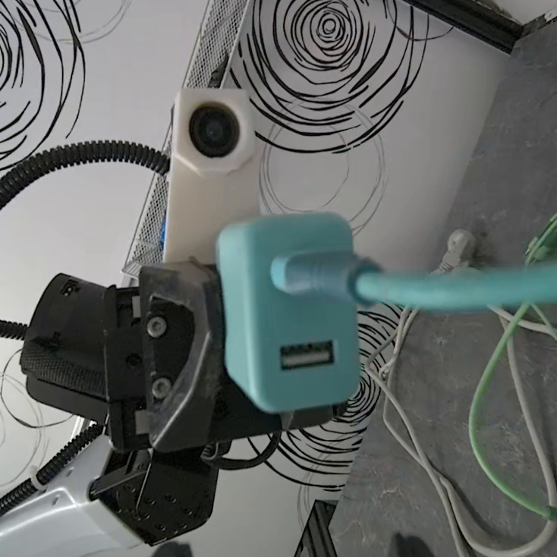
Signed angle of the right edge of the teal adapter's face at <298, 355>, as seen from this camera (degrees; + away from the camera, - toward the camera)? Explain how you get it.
Normal (right, down, forward): [0.16, 0.14, -0.98]
Result: 12

